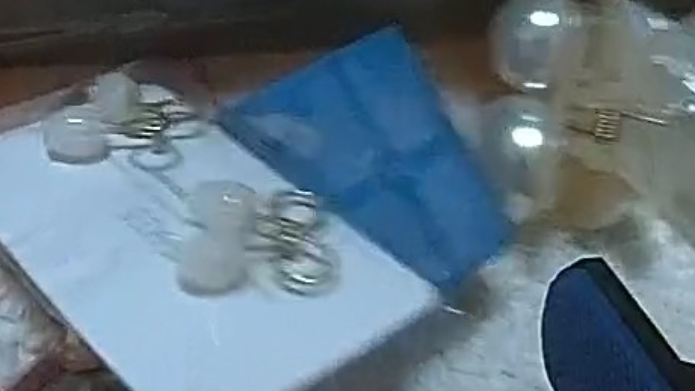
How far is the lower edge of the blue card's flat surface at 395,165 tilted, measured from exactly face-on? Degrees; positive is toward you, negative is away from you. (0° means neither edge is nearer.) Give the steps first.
Normal (right, down, forward): (0.43, -0.24, -0.87)
Result: 18

